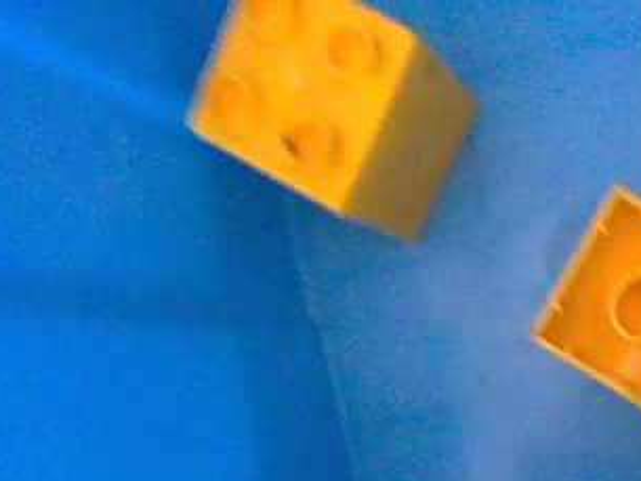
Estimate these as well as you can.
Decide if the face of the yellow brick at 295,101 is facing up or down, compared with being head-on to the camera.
Up.
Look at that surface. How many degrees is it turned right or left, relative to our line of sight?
25° left.
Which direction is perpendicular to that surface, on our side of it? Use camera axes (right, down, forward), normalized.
[-0.39, -0.14, -0.91]
